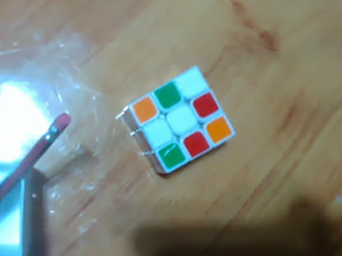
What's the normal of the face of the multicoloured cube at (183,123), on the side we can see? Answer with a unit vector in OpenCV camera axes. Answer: [0.18, -0.05, -0.98]
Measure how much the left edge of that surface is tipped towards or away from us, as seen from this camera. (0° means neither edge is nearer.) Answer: 11 degrees towards
